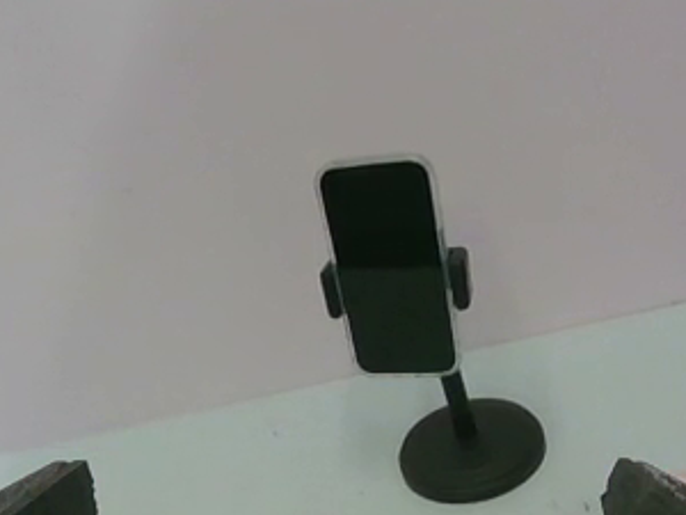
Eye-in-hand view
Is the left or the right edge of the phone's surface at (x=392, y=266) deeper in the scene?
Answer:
Left
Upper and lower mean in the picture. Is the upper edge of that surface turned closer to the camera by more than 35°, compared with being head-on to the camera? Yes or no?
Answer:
No
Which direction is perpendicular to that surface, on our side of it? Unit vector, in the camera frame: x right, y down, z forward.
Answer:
(-0.24, 0.41, -0.88)
